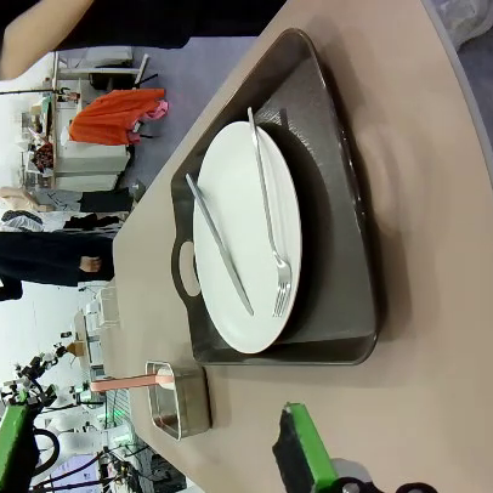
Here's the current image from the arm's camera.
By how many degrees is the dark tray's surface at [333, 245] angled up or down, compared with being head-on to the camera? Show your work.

Normal (right, down, forward): x=-0.84, y=0.02, z=-0.55
Result: down by 1°

